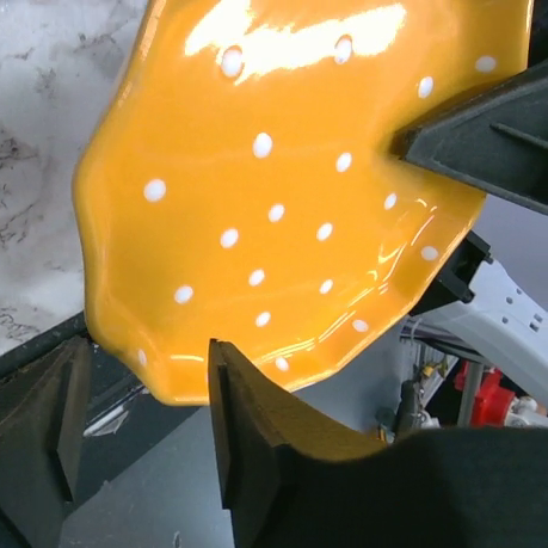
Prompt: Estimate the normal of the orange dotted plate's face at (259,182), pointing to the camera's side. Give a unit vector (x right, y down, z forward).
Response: [0.63, 0.45, -0.63]

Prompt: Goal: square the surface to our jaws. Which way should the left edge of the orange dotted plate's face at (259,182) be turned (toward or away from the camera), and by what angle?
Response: Turn it 29 deg away from the camera.

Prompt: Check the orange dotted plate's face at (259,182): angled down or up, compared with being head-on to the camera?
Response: Down.

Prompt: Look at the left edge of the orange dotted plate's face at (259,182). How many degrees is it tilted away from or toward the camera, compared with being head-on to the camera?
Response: 41 deg toward.

